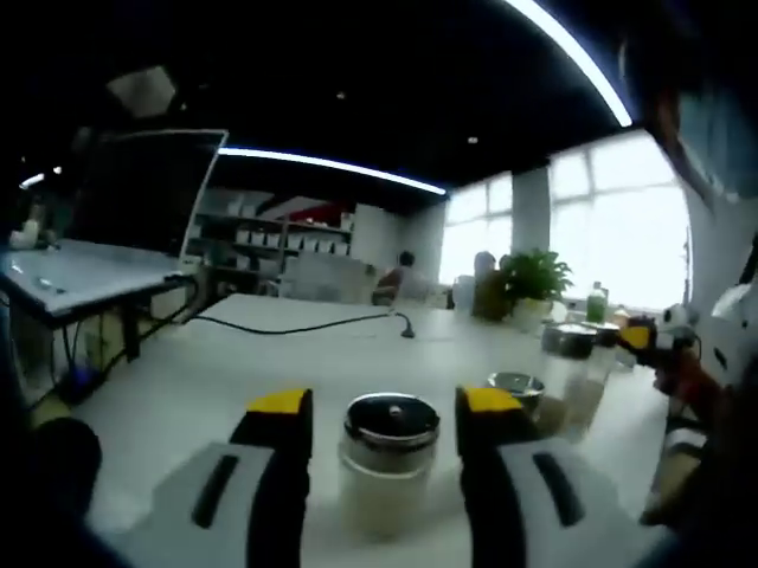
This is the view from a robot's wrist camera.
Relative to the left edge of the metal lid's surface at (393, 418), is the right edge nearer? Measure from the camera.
no
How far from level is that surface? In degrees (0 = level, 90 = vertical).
7 degrees
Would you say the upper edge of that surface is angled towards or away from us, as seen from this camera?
away
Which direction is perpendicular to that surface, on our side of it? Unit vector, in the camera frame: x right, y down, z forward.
(0.07, -0.99, -0.14)
